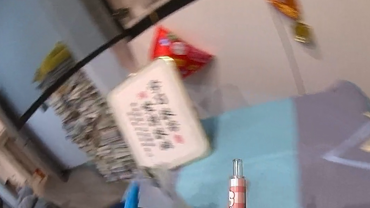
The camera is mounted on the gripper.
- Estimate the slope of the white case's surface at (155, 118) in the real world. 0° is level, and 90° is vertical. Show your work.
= Normal (right, down, forward): (-0.33, 0.08, -0.94)
Up: (-0.52, -0.78, -0.34)
Result: 65 degrees
